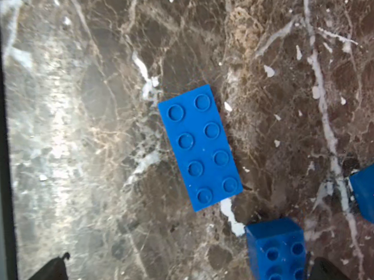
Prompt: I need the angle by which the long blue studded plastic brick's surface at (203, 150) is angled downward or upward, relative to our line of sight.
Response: 11° down

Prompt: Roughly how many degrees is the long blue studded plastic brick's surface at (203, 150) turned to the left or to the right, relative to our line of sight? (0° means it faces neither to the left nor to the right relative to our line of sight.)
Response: 10° right

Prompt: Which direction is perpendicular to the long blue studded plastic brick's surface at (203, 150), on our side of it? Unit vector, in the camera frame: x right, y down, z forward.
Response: (0.11, 0.15, -0.98)

